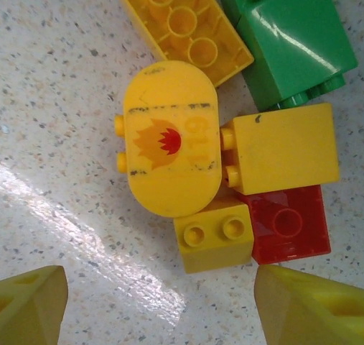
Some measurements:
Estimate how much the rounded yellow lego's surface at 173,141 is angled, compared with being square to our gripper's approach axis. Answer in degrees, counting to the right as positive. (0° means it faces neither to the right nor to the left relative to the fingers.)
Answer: -3
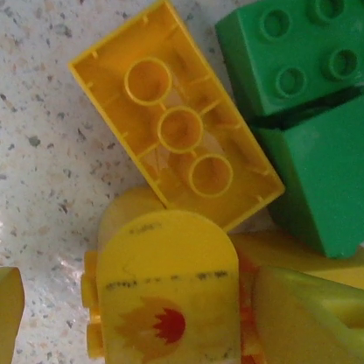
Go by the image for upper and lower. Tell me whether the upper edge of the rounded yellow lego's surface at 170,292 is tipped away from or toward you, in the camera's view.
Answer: Toward me.
